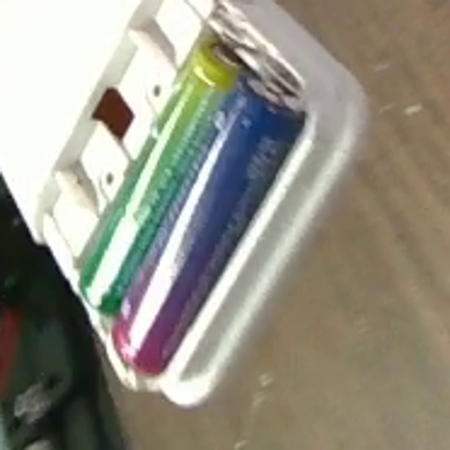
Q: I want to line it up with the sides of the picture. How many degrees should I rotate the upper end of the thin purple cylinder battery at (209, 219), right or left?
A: turn it left by 28 deg
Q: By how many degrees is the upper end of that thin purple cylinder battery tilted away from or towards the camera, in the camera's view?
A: towards by 29 deg
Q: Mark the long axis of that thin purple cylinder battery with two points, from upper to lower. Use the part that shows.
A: (281, 86) and (130, 365)
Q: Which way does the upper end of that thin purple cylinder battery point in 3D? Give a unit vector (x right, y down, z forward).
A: (0.44, -0.76, -0.48)
